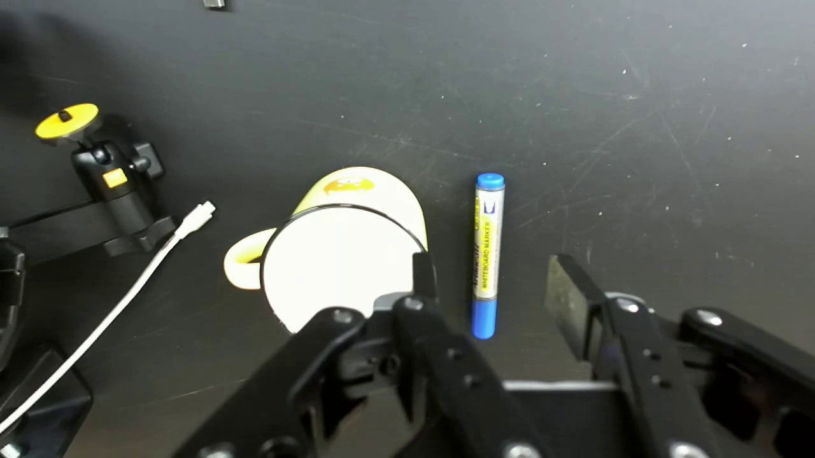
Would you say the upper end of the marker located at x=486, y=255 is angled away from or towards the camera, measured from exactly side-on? towards the camera
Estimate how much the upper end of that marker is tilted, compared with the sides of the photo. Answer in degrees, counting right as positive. 2
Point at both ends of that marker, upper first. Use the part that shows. x=490, y=173 and x=483, y=339
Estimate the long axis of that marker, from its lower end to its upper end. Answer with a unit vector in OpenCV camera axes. (-0.04, -0.88, -0.47)
